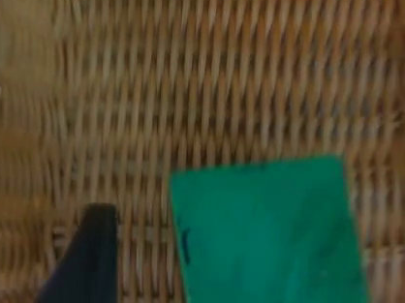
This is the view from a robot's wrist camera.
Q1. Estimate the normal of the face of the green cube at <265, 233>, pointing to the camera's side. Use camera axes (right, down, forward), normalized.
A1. [0.04, -0.14, -0.99]

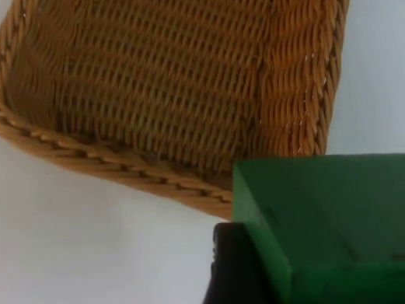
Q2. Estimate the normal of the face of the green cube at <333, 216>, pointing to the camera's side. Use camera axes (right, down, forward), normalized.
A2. [-0.14, -0.90, -0.42]

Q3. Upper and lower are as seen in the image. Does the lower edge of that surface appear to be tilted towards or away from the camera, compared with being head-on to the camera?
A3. Towards the camera

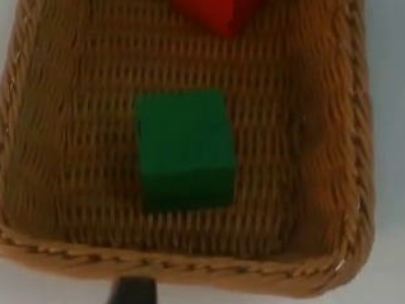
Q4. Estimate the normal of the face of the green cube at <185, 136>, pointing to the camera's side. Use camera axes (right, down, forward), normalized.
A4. [0.02, -0.47, -0.88]

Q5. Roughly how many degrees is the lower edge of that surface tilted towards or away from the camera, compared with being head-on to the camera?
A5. 29° towards the camera

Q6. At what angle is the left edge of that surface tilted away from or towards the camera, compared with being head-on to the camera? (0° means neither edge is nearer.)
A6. 0°

